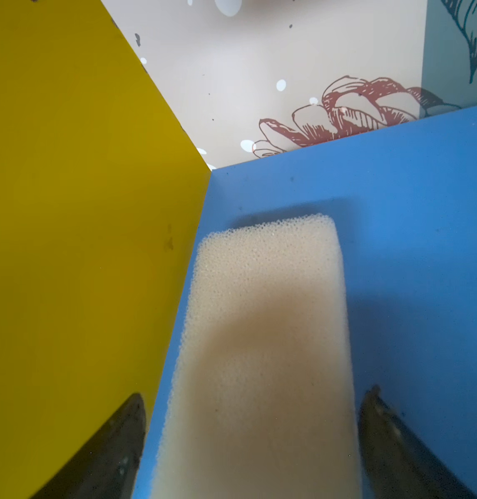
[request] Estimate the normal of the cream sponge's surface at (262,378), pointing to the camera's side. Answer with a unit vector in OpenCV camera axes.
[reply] x=-0.40, y=-0.49, z=-0.77
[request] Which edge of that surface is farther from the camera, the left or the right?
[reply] The left edge.
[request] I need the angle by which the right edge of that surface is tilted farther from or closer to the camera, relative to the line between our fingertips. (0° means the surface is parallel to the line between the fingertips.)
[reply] Closer to the camera by 22 deg.
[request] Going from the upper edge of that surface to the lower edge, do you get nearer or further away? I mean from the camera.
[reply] Nearer.
